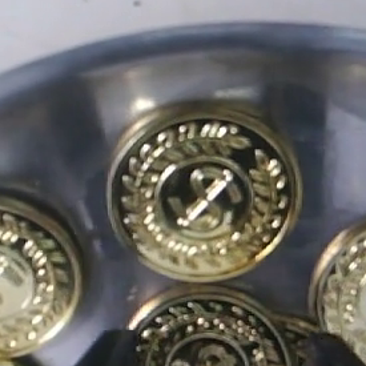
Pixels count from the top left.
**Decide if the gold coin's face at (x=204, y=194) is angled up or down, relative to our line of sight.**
down

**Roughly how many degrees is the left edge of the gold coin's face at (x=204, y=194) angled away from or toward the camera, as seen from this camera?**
2 degrees toward

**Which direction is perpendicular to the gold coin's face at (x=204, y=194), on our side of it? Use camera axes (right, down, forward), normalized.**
(0.00, 0.34, -0.94)

